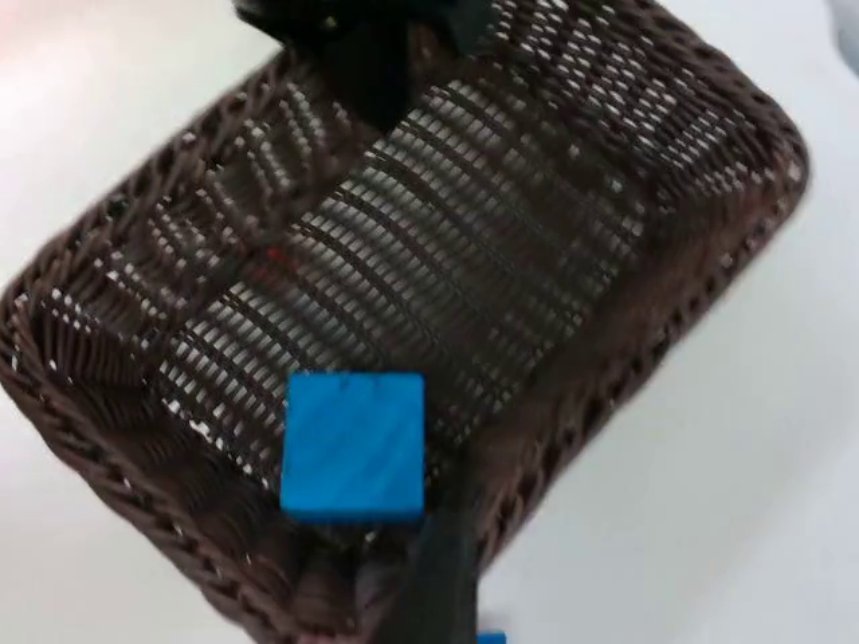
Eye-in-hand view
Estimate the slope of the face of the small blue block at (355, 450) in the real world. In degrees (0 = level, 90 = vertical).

2°.

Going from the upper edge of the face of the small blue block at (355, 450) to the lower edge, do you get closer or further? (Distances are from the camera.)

Closer.

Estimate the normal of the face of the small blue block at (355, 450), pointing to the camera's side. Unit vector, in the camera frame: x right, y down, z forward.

(0.07, -0.37, -0.93)

